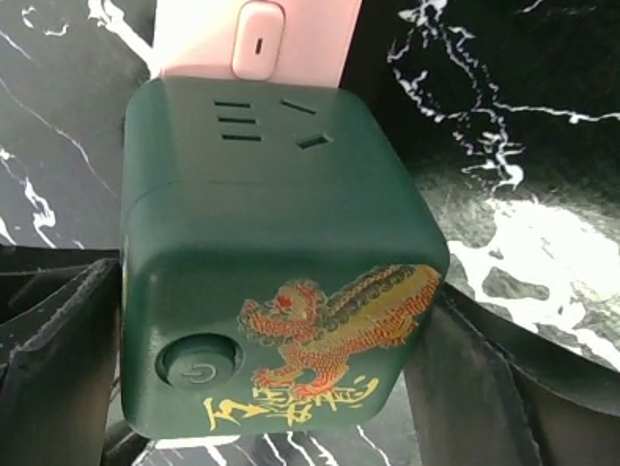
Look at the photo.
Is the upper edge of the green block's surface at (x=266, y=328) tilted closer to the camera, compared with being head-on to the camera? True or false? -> True
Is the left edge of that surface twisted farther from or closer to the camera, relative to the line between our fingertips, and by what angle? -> Closer by 9°
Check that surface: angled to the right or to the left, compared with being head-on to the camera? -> Right
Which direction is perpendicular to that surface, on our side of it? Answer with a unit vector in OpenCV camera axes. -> [0.22, 0.63, -0.75]
